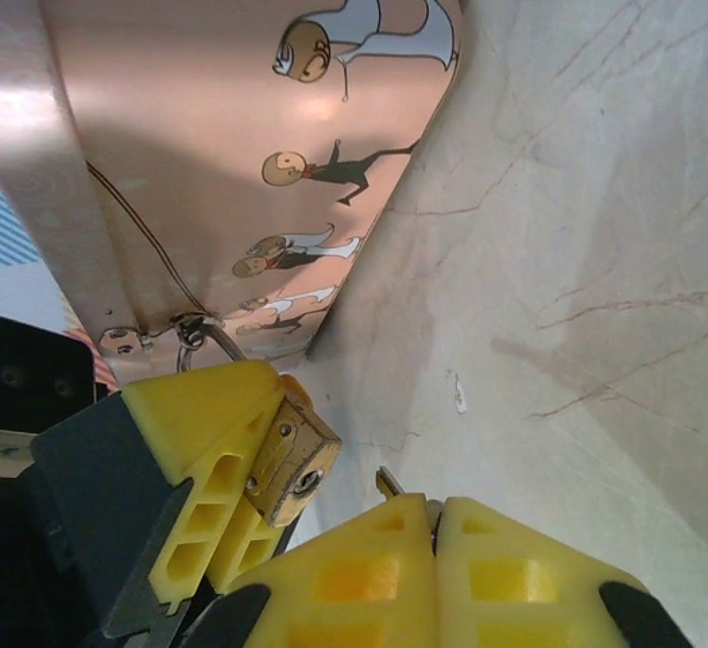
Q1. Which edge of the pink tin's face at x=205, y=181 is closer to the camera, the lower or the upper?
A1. upper

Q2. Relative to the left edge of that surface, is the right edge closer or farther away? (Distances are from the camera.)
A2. farther away

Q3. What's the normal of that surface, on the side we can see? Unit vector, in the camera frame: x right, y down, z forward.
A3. (0.37, 0.87, -0.32)

